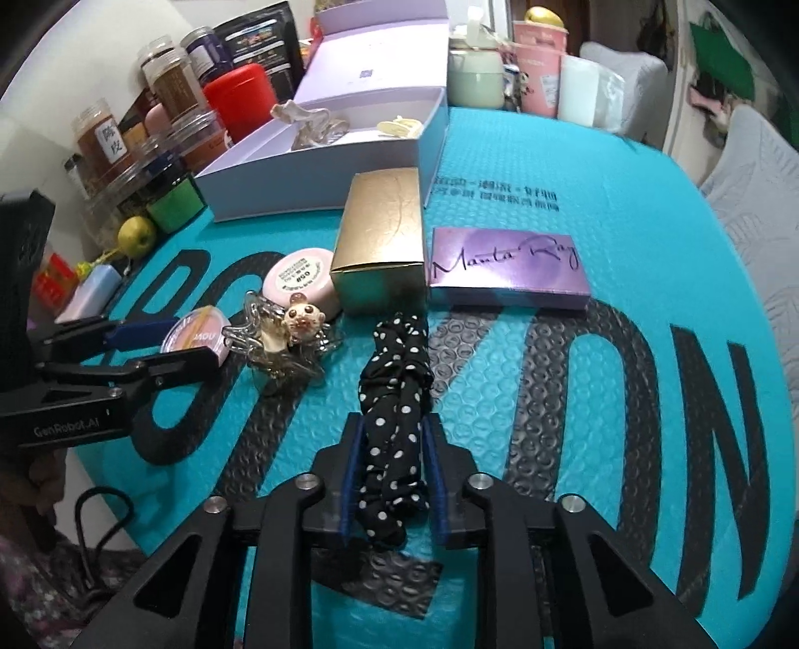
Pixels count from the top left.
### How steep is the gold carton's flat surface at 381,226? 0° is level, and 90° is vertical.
1°

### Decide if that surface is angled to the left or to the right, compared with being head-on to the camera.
Left

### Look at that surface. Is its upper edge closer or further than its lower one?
Further

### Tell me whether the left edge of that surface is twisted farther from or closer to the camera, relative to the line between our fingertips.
Farther

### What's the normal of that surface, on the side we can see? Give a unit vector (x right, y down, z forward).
(-0.13, -0.57, -0.81)

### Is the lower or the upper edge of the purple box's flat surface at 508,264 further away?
Upper

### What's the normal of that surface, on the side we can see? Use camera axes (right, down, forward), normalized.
(-0.14, -0.56, -0.82)

